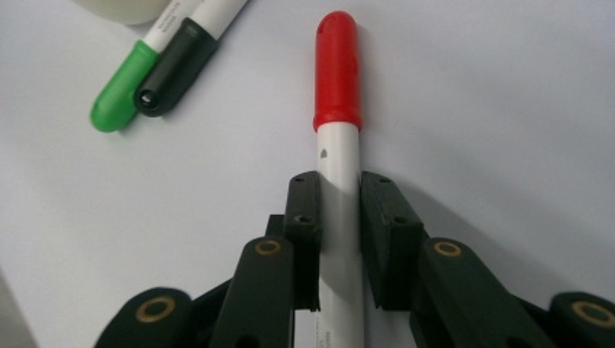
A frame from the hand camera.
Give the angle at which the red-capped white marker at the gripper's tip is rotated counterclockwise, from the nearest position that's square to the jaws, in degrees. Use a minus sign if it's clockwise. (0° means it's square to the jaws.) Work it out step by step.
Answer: Ends: upper x=338, y=12; lower x=341, y=347
Axis, lower to upper (right, down, forward): x=0.01, y=-0.98, z=0.19
Fingers: x=-0.01, y=-0.31, z=0.95
Result: 0
